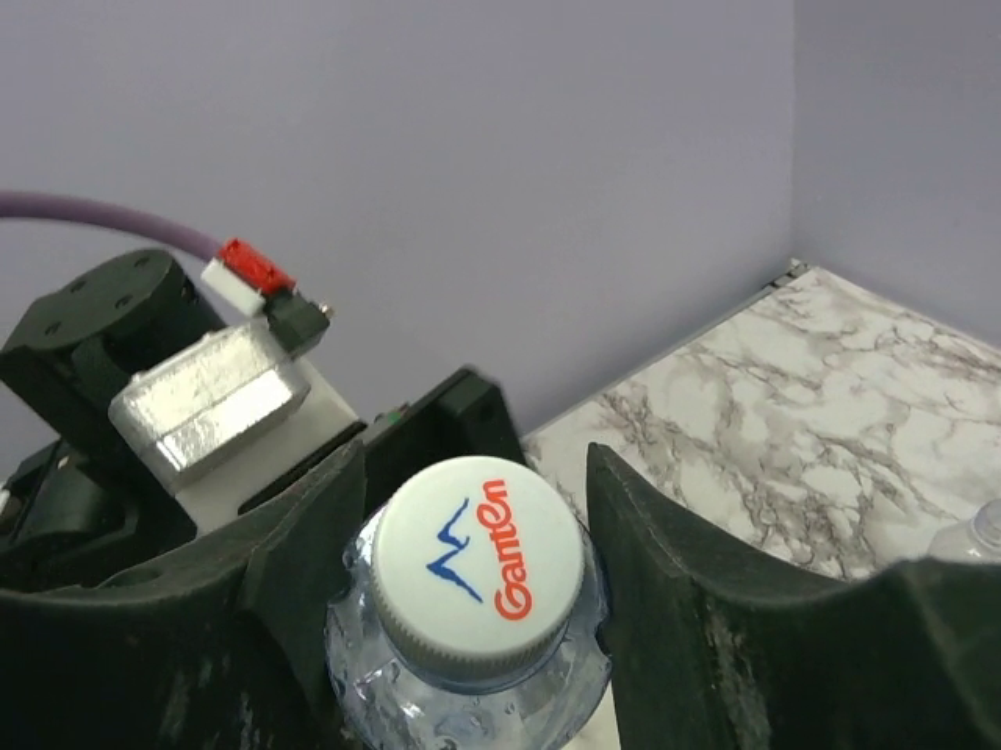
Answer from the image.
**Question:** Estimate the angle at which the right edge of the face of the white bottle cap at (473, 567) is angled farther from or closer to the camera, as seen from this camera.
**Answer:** 1° farther.

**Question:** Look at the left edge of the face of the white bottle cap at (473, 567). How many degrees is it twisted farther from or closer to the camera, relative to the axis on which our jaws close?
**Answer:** 4° closer.

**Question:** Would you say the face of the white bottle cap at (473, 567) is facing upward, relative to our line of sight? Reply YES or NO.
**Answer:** YES

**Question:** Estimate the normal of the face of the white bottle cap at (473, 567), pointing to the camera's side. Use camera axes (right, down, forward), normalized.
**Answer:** x=0.05, y=-0.60, z=-0.79

